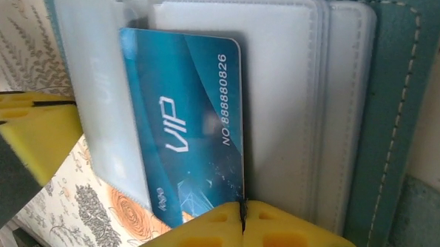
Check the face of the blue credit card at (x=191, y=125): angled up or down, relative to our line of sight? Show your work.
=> Normal (right, down, forward): [-0.64, 0.35, -0.68]
Result: Down.
